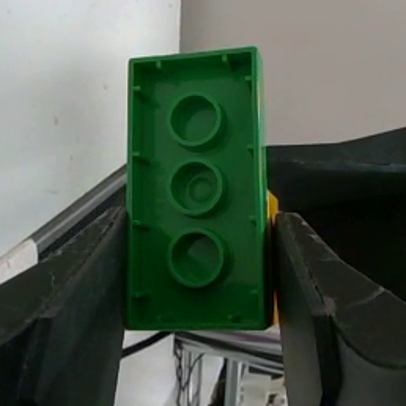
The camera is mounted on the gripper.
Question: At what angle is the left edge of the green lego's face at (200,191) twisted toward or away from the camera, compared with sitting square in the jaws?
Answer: away from the camera by 9°

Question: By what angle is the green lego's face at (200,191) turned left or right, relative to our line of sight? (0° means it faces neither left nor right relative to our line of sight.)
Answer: left by 13°

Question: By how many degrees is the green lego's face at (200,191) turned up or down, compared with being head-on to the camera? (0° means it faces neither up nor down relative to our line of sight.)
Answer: up by 12°

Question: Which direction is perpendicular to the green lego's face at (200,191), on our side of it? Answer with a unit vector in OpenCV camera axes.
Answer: x=-0.22, y=-0.18, z=-0.96

